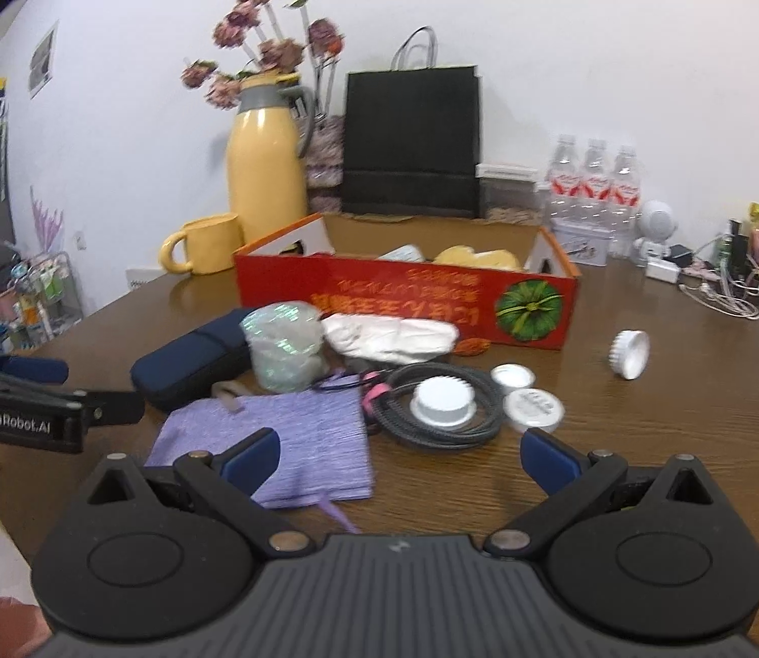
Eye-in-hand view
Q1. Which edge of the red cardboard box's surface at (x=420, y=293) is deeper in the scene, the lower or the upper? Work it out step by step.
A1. Normal (right, down, forward): [-0.25, 0.47, -0.84]
Result: lower

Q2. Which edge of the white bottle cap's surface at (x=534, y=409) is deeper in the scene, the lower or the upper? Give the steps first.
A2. Normal (right, down, forward): [-0.02, -0.86, -0.50]
Result: upper

